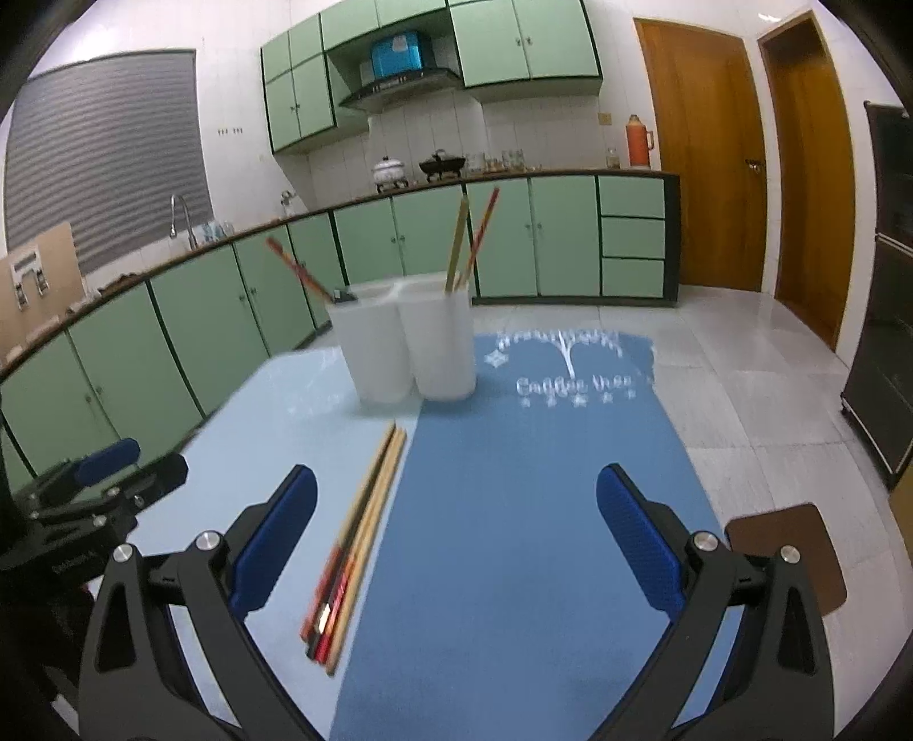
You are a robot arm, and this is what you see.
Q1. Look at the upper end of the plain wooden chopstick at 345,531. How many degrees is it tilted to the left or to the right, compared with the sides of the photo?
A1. 24° right.

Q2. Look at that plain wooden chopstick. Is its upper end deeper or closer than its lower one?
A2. Deeper.

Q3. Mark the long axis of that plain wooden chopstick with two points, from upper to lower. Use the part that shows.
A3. 395,422 and 300,639

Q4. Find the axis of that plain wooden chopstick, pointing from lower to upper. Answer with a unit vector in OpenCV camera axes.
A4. x=0.15, y=-0.50, z=0.86

